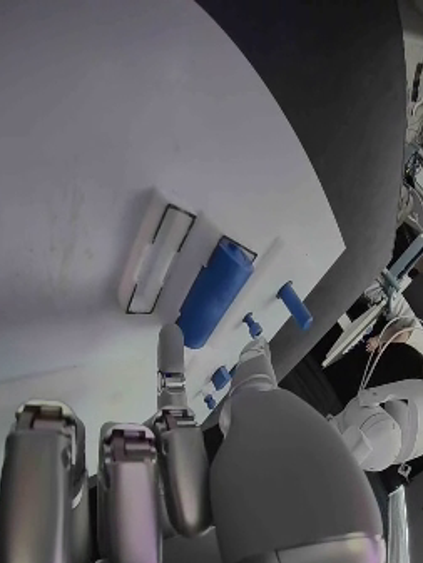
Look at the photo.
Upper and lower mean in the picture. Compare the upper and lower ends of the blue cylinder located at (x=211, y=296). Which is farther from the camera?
The lower end
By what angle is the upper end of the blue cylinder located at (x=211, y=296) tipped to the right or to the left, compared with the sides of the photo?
31° to the right
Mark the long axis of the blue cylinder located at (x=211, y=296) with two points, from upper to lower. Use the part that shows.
(x=240, y=249) and (x=184, y=342)
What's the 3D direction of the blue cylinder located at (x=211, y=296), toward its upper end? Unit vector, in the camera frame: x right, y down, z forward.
[0.53, -0.74, -0.41]
